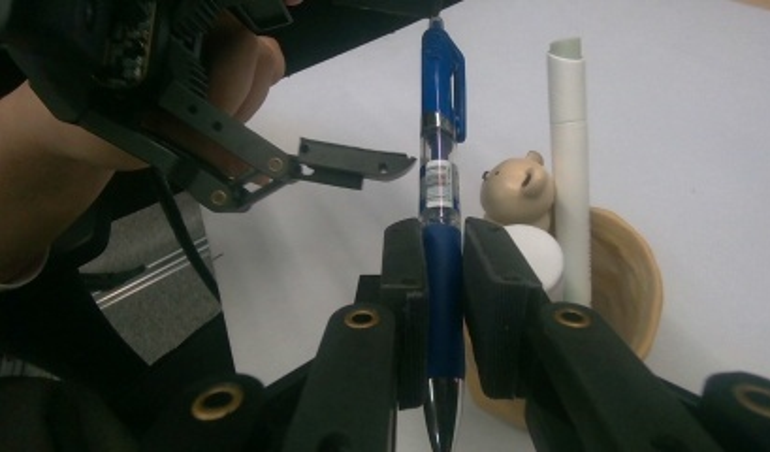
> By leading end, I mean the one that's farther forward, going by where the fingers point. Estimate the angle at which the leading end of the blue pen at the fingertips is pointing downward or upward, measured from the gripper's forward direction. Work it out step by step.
Ends: upper (439, 17); lower (445, 451)
Axis, lower to upper (right, down, forward): (0.04, -0.92, 0.39)
Fingers: (0.02, -0.31, 0.95)
Result: 49 degrees upward
